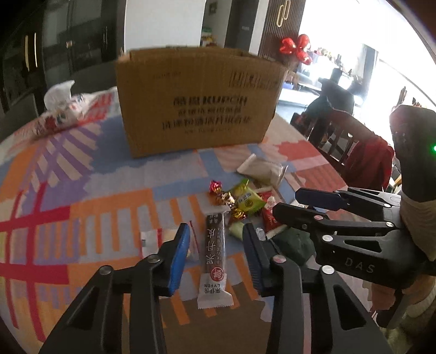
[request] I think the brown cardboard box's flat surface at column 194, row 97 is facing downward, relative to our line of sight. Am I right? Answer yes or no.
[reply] Yes
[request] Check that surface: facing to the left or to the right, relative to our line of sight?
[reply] Right
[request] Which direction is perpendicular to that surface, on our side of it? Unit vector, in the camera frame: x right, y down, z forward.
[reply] (0.33, 0.75, -0.57)
